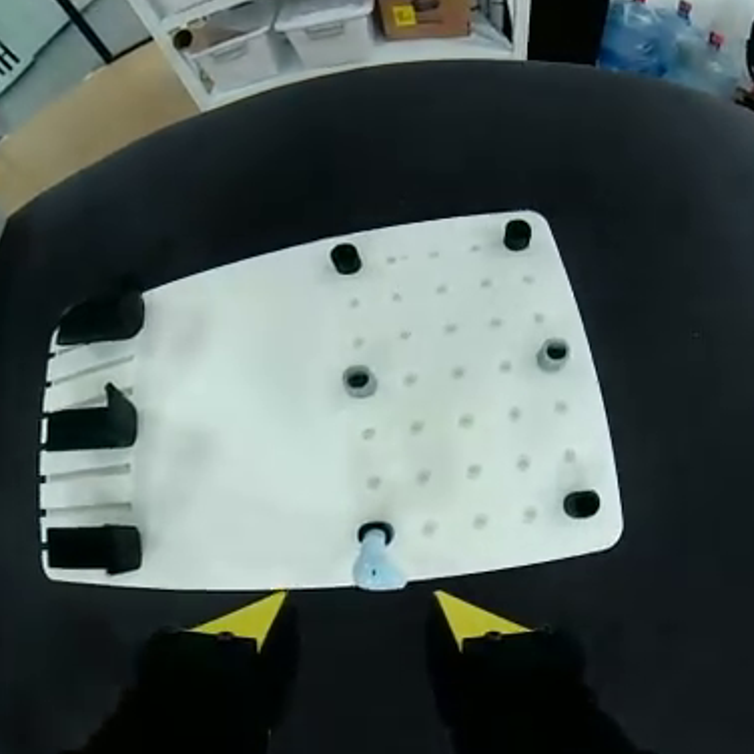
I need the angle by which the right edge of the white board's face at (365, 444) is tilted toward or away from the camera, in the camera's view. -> 10° toward
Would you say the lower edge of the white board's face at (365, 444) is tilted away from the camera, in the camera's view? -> No
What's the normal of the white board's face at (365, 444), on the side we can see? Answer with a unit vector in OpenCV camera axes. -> (-0.15, -0.32, -0.94)
